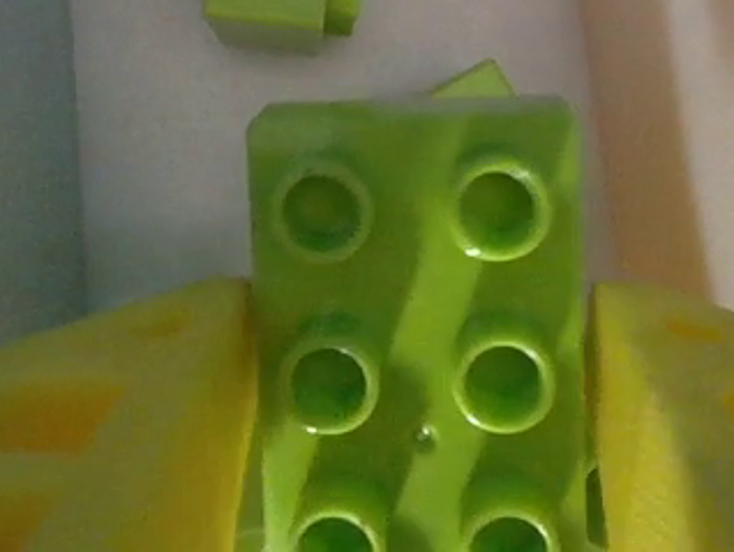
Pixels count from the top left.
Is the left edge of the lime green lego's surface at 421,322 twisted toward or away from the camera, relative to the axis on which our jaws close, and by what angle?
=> toward the camera by 2 deg
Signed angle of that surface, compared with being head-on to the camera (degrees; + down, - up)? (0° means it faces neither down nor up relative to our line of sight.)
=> 23
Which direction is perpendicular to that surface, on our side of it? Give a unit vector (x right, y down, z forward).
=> x=-0.03, y=0.36, z=-0.93
